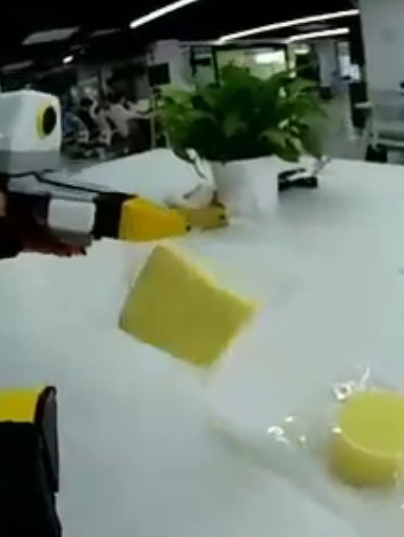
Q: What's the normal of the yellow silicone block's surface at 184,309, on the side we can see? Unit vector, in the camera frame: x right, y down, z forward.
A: x=-0.06, y=0.05, z=-1.00
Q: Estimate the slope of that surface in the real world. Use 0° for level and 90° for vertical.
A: 67 deg.
